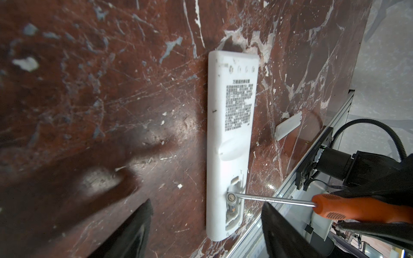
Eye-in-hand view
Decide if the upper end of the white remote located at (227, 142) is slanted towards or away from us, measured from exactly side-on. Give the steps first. Ends: upper (235, 50); lower (219, 242)
Axis, lower to upper (right, down, forward): (0.04, -0.94, -0.33)
Result: towards
